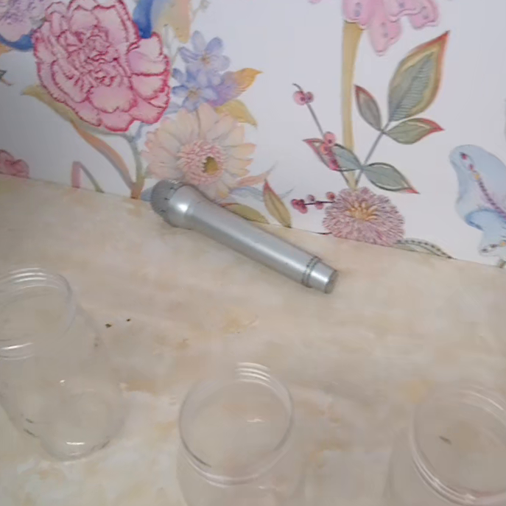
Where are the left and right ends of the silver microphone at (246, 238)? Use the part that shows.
(151, 190) and (335, 283)
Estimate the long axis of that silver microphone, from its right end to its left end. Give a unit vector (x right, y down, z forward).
[-0.80, -0.38, 0.46]
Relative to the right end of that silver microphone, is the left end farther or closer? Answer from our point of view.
farther
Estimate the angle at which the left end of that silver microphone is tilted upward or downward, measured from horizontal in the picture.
up by 27 degrees
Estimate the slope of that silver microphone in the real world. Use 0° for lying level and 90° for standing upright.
3 degrees
